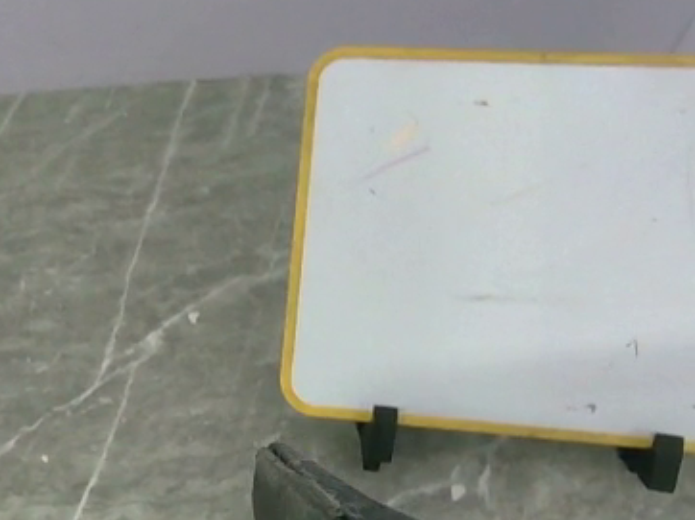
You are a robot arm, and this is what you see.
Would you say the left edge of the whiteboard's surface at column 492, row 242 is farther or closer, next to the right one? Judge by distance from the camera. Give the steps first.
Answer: Normal (right, down, forward): (0.16, -0.12, -0.98)
Result: closer
